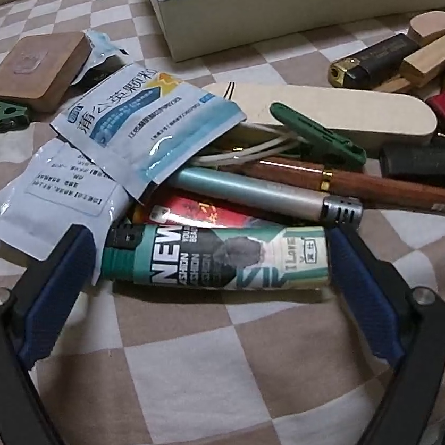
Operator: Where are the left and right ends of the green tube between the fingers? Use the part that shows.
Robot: column 102, row 251 and column 328, row 258
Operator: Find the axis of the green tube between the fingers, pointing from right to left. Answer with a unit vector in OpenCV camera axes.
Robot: (-1.00, -0.02, 0.04)
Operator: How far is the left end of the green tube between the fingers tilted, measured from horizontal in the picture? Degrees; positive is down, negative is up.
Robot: -2
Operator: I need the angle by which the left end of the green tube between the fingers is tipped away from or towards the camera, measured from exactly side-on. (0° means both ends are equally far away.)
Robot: away by 4°
